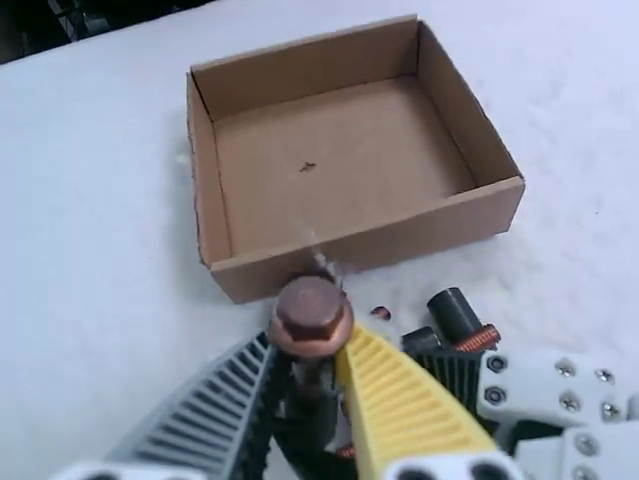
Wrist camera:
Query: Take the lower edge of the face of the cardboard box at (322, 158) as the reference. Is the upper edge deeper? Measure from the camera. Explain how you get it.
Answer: Normal (right, down, forward): x=-0.10, y=-0.52, z=-0.85
Result: Yes.
